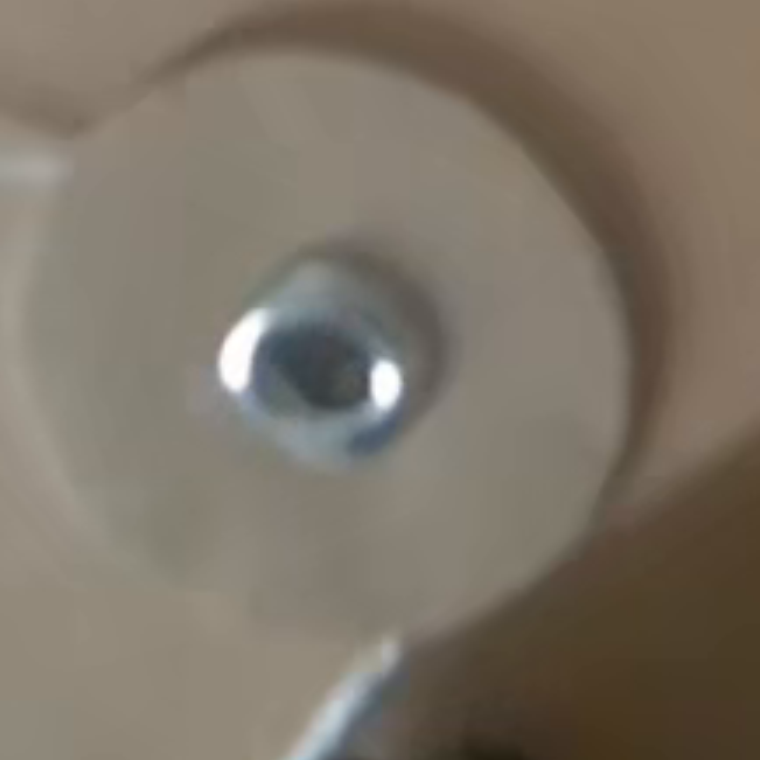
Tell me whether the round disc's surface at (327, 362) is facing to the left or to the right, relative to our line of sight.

to the left

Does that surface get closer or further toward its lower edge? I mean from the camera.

further

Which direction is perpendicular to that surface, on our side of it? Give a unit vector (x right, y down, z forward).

(-0.13, 0.58, -0.81)

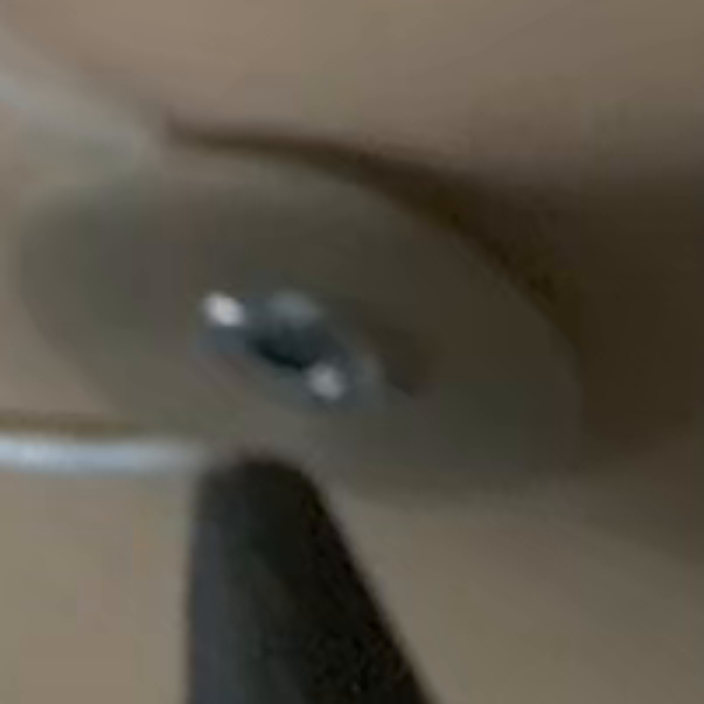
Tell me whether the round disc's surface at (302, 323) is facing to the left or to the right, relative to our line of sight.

to the left

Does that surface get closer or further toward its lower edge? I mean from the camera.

further

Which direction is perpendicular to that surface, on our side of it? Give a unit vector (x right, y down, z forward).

(-0.26, 0.86, -0.43)

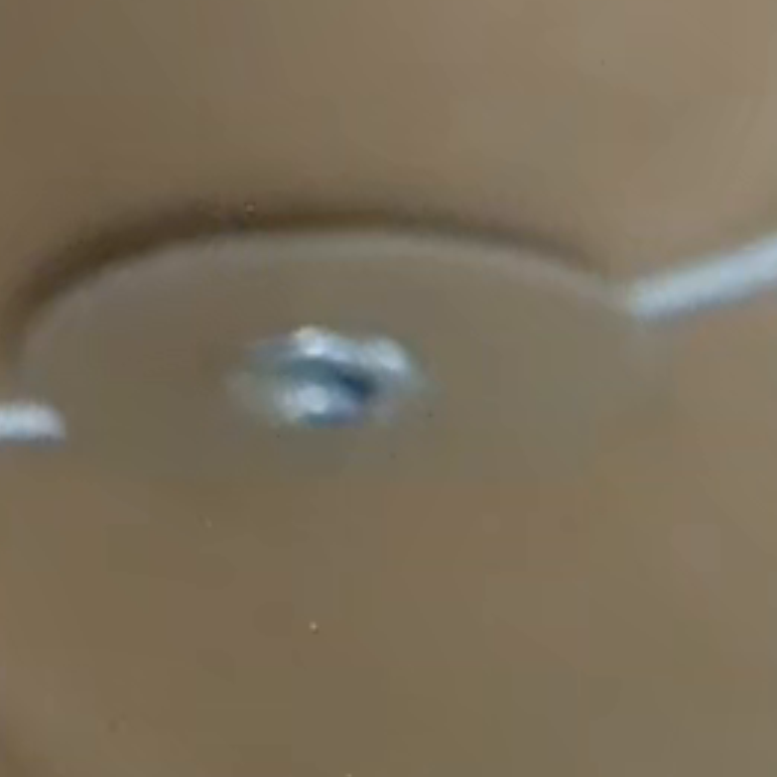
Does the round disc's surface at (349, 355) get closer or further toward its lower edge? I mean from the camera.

further

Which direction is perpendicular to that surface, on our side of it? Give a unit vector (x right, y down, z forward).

(0.16, 0.81, -0.57)

